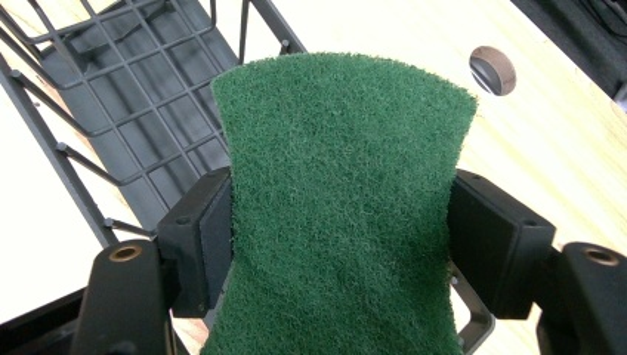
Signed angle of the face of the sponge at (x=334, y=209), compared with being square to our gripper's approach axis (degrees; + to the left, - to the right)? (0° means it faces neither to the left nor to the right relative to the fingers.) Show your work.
Normal (right, down, forward): [-0.03, -0.03, -1.00]
Fingers: [-0.01, -0.31, 0.95]
Result: 2

